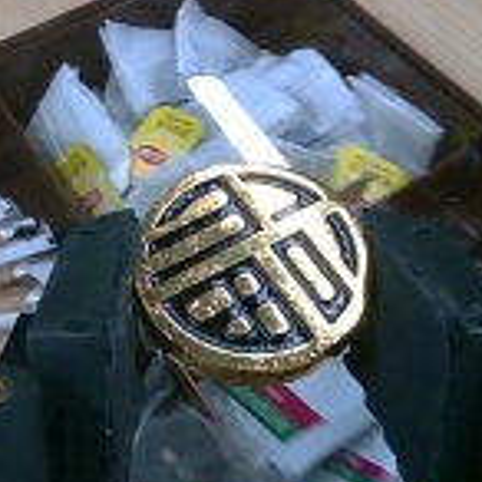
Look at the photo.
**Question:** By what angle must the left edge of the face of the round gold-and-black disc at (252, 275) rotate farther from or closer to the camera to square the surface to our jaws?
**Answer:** turn it closer to the camera by 5 degrees

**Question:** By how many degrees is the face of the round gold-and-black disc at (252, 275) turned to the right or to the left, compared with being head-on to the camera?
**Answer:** 0 degrees

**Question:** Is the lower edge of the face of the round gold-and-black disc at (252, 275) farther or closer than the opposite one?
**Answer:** closer

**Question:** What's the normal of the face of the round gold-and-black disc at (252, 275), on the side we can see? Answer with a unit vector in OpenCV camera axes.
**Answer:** x=-0.02, y=-0.54, z=-0.84

